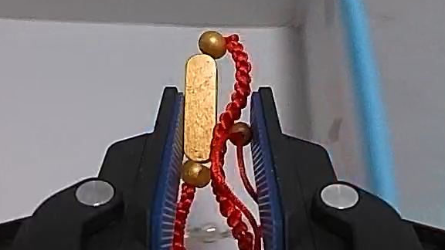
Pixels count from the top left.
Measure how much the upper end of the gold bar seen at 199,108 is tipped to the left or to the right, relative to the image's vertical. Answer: to the right by 5 deg
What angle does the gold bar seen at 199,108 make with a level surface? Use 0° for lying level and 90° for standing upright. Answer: 8 deg
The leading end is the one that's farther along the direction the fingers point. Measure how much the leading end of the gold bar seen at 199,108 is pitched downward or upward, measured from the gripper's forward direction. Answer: upward by 41 deg
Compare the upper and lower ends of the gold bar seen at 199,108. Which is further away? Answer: the upper end
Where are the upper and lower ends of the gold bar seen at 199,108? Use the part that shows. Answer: 204,54 and 195,162
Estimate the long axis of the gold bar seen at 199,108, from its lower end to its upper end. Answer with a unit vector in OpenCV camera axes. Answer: x=0.06, y=-0.95, z=0.30
